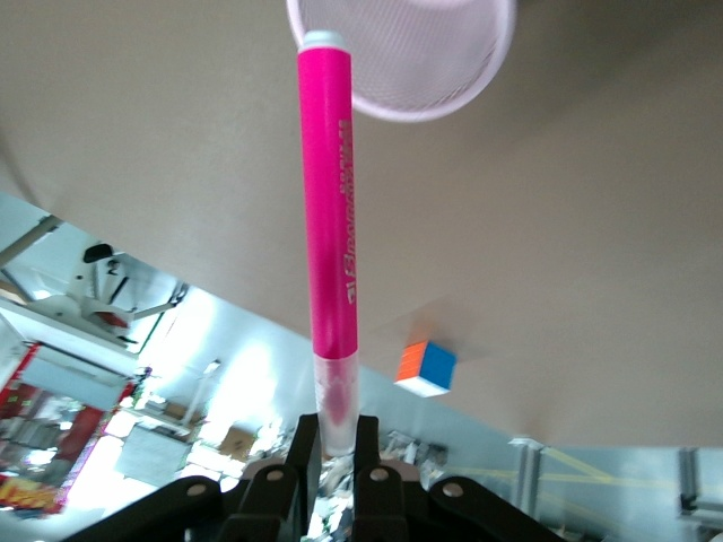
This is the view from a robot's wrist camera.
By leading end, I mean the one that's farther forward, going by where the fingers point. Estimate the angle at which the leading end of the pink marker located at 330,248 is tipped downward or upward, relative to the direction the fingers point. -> 72 deg down
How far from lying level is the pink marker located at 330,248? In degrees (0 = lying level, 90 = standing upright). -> 35 deg
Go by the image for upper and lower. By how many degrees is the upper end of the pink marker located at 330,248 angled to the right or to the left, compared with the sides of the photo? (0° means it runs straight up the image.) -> 2 deg left
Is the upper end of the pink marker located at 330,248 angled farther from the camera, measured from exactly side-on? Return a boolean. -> false
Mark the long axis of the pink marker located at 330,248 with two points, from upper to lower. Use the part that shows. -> 323,31 and 338,454
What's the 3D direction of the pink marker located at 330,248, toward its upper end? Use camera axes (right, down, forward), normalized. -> [-0.01, -0.92, -0.38]
